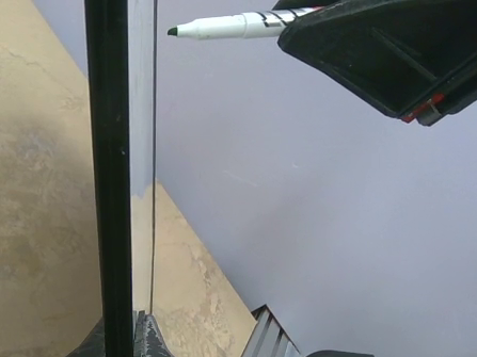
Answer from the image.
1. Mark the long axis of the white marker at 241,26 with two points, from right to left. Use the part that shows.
319,19 and 168,33
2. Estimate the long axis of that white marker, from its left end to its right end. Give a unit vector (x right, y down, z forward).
x=0.90, y=-0.14, z=0.41
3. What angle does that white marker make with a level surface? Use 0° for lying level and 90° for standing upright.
43°.
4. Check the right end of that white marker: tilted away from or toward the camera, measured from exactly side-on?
Away.
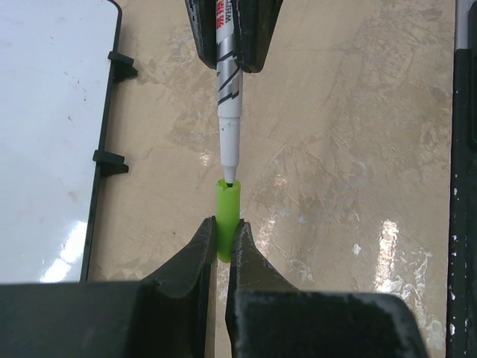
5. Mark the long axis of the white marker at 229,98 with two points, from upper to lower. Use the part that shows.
225,0 and 232,183
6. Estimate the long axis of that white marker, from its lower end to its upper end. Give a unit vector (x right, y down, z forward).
x=-0.02, y=-0.88, z=-0.47
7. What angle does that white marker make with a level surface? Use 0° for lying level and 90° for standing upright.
53°.
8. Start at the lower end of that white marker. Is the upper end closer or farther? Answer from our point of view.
Closer.
